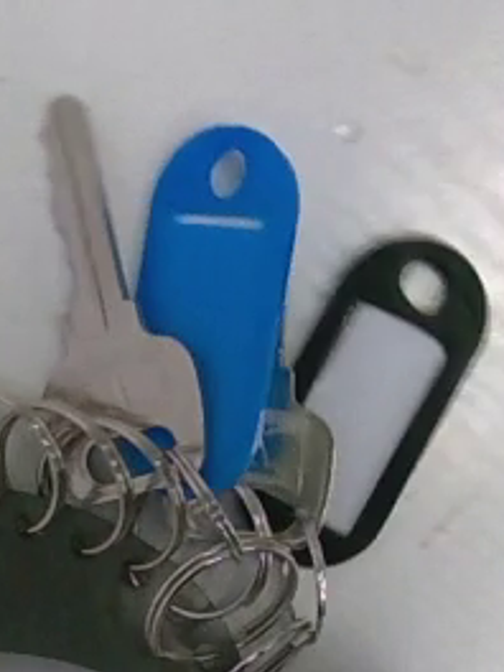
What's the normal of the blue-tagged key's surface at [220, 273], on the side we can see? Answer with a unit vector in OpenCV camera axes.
(-0.06, -0.22, -0.97)
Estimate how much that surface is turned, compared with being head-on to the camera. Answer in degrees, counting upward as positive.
16
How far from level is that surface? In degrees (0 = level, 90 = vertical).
10 deg.
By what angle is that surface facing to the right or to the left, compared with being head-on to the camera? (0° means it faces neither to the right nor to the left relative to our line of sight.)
To the left by 5 deg.
